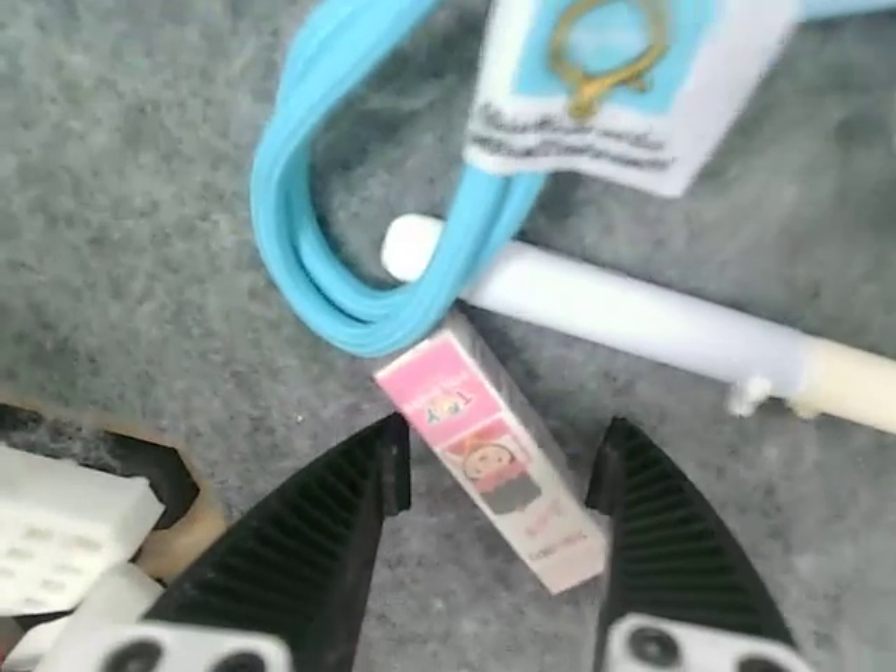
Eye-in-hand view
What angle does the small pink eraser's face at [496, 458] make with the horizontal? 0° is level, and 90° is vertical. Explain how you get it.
Normal (right, down, forward): x=-0.08, y=0.44, z=-0.89
Up: x=-0.10, y=0.45, z=-0.89
Result: 1 degree

